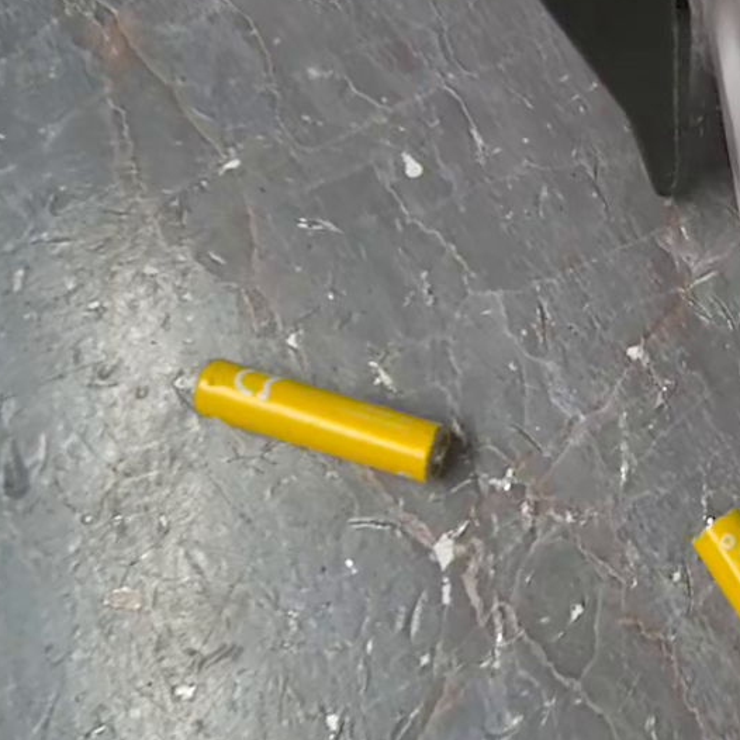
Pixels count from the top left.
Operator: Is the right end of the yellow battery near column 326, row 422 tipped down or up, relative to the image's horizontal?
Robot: Down
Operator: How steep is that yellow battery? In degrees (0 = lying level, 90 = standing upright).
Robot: 1°
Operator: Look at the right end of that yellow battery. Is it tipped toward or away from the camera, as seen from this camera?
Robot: Toward the camera
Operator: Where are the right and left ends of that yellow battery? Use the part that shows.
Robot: column 444, row 457 and column 195, row 385
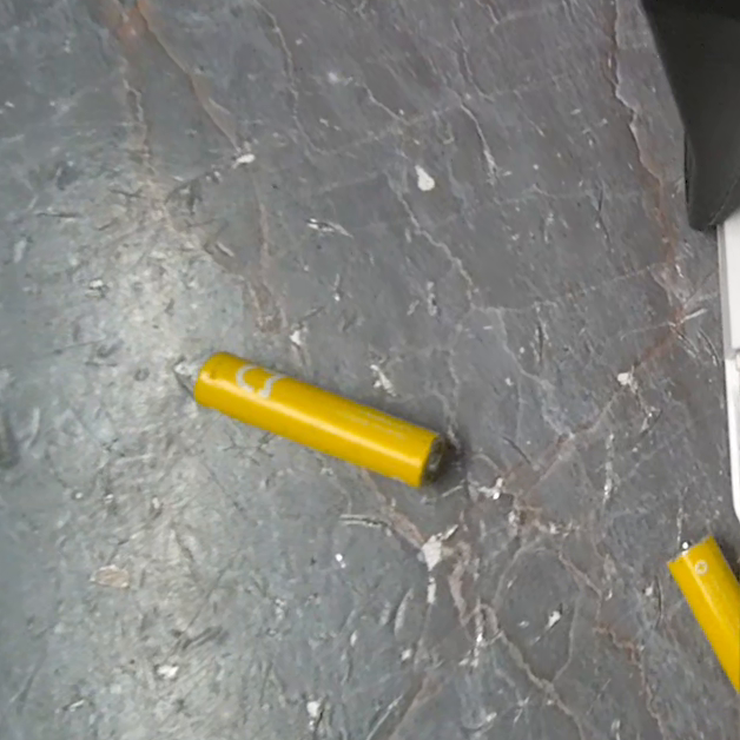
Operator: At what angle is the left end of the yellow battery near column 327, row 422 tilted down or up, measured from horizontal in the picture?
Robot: 21° up
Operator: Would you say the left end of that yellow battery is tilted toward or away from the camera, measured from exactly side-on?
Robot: Away from the camera
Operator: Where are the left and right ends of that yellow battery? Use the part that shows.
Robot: column 198, row 373 and column 441, row 465
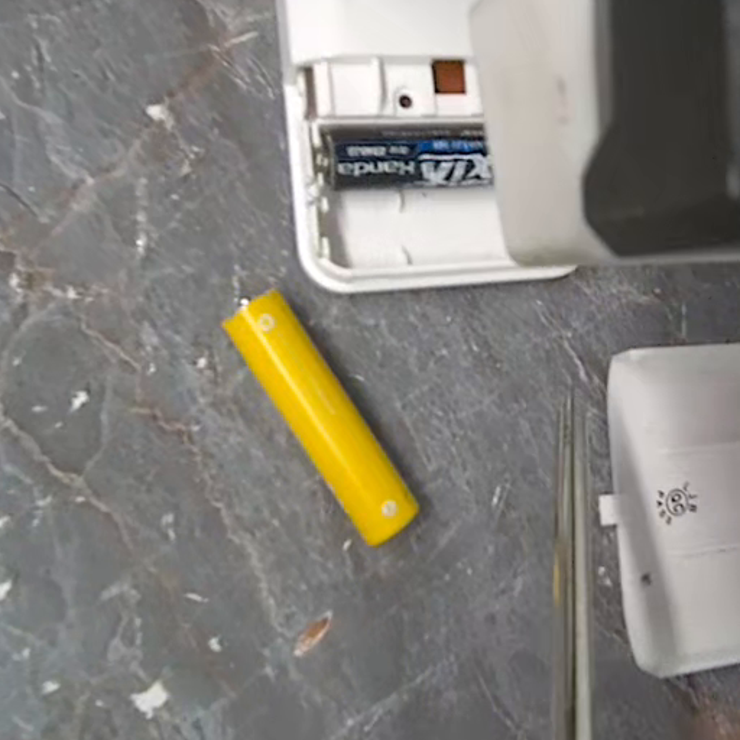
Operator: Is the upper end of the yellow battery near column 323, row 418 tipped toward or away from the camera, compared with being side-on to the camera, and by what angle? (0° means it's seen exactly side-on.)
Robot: 2° toward the camera
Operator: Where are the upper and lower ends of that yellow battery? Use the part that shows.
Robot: column 250, row 299 and column 396, row 535
